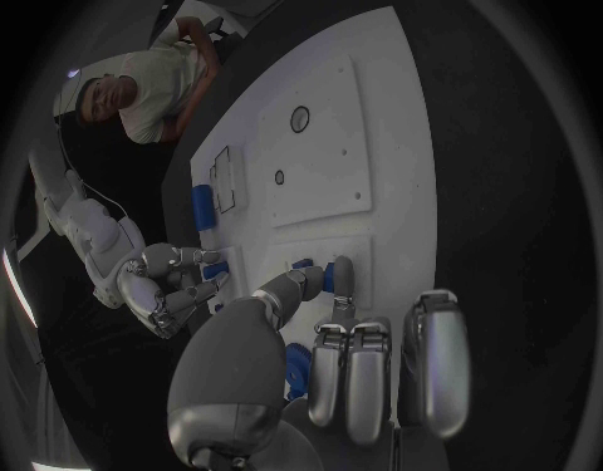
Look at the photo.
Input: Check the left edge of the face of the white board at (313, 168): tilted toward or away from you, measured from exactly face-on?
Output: Away from me
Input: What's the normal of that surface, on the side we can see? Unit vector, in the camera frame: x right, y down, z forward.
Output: [-0.58, 0.08, -0.81]
